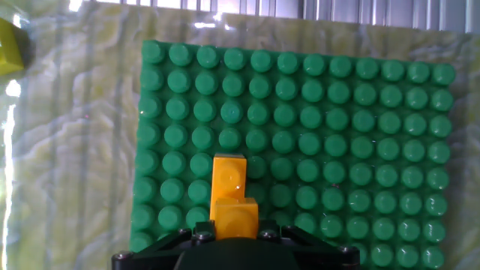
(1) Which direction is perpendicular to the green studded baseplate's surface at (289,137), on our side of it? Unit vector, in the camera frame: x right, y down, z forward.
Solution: x=0.07, y=-0.02, z=-1.00
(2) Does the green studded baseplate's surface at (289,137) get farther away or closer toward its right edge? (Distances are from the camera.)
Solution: Farther away
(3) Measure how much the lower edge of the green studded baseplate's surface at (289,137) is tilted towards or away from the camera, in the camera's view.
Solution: Towards the camera by 1 degree
